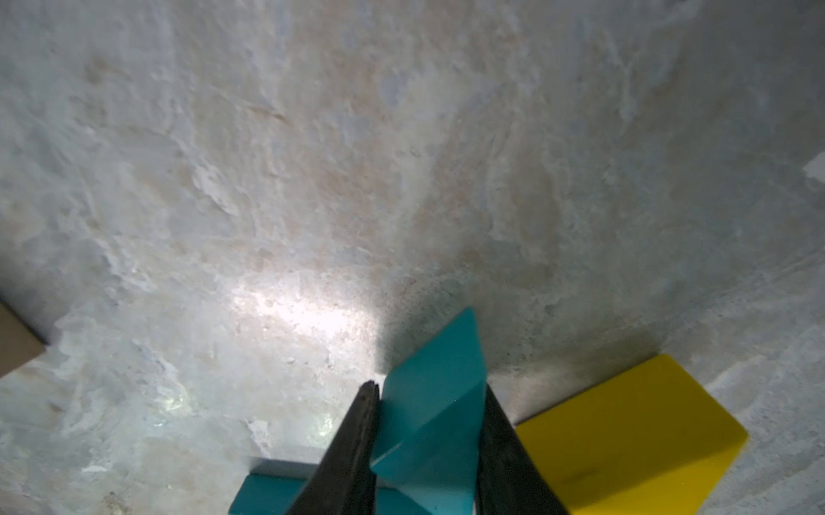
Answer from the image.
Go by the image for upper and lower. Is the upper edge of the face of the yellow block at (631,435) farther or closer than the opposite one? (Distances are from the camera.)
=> Farther
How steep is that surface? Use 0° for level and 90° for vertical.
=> 87 degrees
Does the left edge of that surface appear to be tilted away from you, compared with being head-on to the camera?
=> Yes
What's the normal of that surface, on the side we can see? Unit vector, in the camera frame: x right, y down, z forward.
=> x=-0.60, y=-0.73, z=-0.32
